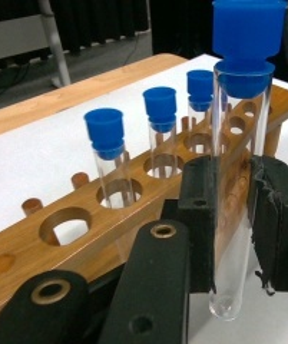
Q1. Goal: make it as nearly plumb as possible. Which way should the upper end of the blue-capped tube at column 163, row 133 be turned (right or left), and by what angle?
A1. turn it left by 1 degree

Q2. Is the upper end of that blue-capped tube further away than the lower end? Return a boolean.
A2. false

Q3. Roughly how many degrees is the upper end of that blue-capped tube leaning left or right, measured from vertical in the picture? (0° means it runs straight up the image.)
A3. left by 2 degrees

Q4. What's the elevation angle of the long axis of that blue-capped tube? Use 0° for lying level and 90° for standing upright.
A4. 88 degrees

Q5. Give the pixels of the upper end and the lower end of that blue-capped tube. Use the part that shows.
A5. column 161, row 88 and column 165, row 178

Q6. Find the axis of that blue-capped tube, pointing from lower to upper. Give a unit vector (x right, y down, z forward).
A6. (-0.07, -0.78, -0.62)

